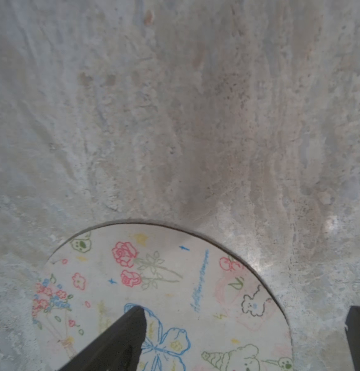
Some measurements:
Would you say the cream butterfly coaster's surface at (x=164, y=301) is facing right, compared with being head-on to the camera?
no
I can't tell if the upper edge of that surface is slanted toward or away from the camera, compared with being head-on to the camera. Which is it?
toward
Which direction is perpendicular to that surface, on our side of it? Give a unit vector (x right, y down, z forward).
(-0.37, 0.21, -0.90)
